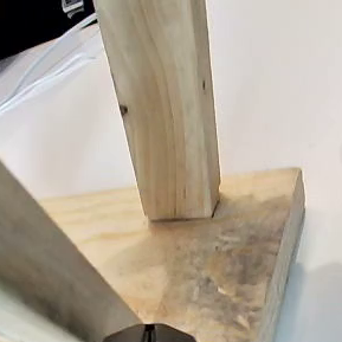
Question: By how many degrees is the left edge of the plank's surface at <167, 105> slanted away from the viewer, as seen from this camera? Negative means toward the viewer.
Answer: 14

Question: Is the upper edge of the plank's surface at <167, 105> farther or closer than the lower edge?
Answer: Closer.

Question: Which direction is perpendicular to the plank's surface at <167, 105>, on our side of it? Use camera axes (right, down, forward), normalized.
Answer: x=-0.23, y=0.32, z=-0.92

